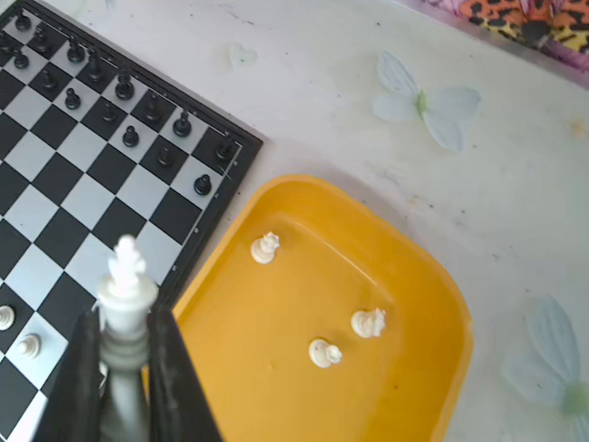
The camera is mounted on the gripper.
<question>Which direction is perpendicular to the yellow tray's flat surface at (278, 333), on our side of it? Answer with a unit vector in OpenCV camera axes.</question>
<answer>x=0.31, y=-0.26, z=-0.91</answer>
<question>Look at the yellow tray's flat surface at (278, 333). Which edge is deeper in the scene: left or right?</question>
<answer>right</answer>
